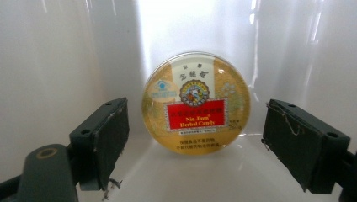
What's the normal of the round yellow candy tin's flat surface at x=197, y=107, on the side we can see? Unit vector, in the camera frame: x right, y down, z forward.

(-0.01, 0.34, -0.94)

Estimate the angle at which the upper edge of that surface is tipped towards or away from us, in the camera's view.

22° towards

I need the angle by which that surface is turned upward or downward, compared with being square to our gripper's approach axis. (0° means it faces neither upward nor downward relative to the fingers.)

2° down

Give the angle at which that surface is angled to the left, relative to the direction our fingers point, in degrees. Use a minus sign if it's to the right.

1

